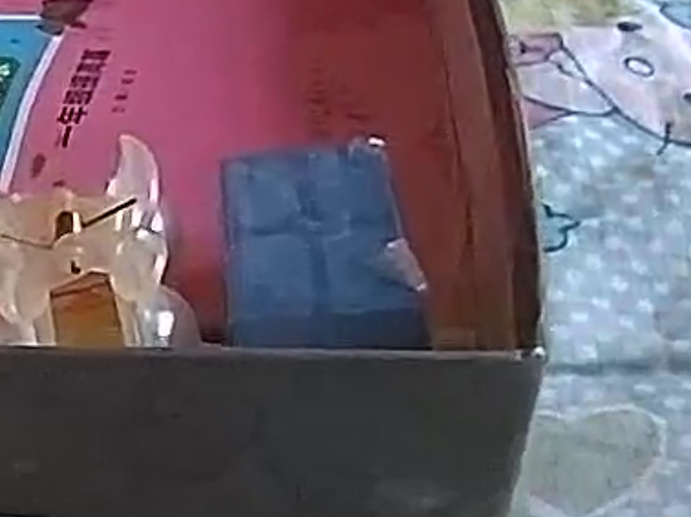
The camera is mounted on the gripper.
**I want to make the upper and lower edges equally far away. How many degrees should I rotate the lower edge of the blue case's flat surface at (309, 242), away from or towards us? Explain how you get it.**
Normal (right, down, forward): (-0.01, -0.75, -0.66)
Result: Turn it away from us by 50 deg

